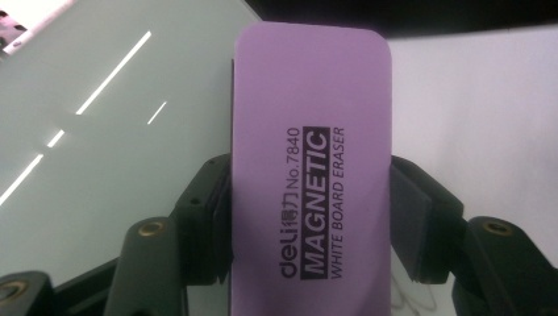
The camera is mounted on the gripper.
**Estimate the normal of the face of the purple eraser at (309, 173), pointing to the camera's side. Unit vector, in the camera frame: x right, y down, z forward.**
(0.05, -0.09, -0.99)

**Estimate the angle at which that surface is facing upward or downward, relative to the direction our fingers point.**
22 degrees up

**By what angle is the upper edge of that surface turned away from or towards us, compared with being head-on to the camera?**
2 degrees away

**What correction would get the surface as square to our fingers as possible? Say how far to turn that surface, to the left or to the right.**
turn it 3 degrees left

